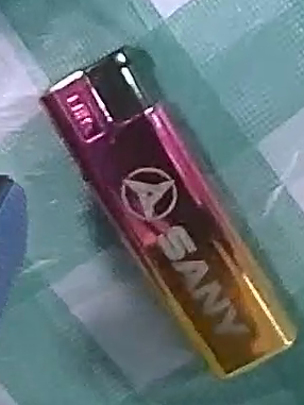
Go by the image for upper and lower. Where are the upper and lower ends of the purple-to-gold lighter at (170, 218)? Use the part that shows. (82, 69) and (262, 363)
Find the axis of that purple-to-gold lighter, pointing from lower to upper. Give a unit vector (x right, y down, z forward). x=-0.51, y=-0.85, z=-0.16
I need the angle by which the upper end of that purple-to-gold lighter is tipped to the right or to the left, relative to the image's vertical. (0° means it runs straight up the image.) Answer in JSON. {"direction": "left", "degrees": 32}
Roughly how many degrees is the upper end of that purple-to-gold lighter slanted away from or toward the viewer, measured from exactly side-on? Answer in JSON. {"direction": "toward", "degrees": 12}
